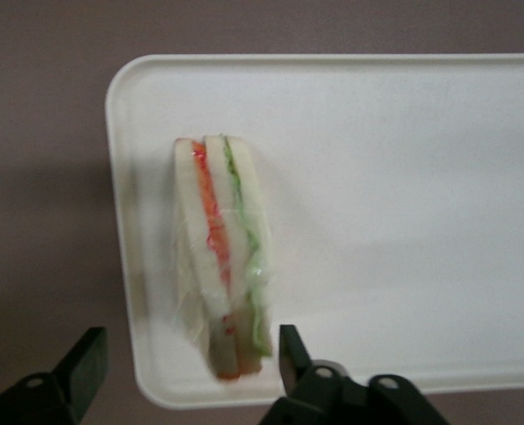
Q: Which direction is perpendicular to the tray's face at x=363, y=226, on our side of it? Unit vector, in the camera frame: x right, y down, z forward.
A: x=0.12, y=0.22, z=-0.97
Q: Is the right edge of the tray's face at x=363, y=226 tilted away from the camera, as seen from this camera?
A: Yes
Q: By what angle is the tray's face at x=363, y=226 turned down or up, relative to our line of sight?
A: 16 degrees down
